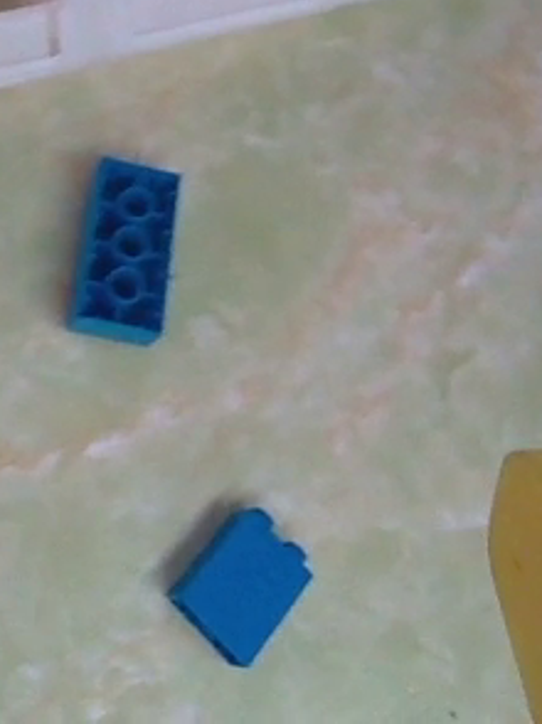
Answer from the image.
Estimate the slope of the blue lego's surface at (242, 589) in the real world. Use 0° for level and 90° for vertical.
1°.
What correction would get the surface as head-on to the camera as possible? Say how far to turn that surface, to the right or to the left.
Turn it to the left by 21°.
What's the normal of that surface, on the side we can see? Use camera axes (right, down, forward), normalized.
[0.38, -0.22, -0.90]
